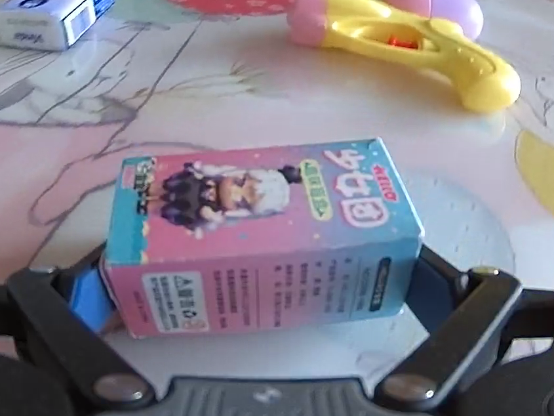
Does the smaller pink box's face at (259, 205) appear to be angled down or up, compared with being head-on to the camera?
up

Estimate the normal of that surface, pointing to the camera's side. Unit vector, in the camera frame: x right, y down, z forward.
(-0.01, -0.64, -0.77)

